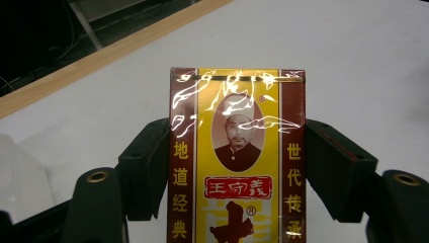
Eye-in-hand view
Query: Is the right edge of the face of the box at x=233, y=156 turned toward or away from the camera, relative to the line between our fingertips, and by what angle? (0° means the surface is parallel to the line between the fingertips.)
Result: 0°
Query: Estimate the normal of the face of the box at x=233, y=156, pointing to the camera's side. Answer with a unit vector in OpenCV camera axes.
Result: (-0.01, -0.11, -0.99)
